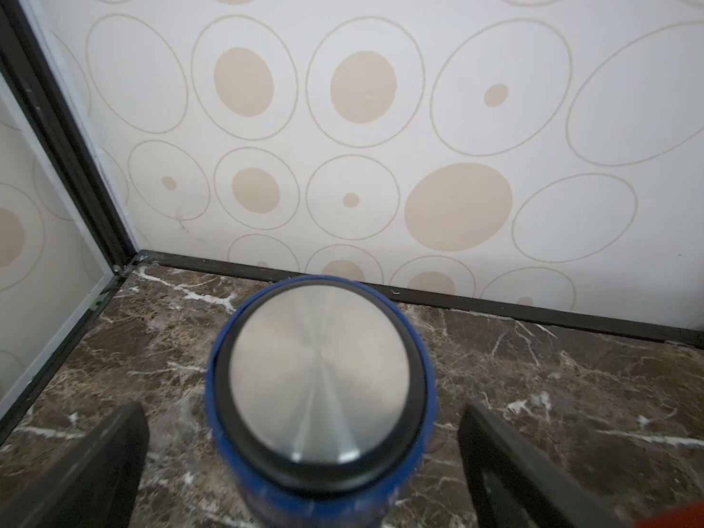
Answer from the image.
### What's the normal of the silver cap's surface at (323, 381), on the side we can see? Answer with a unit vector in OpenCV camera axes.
(0.11, -0.67, -0.73)

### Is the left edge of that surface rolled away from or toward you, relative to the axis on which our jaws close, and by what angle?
0 degrees.

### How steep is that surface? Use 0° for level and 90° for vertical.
3 degrees.

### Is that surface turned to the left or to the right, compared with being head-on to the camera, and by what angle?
4 degrees right.

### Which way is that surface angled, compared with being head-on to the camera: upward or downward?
Up.

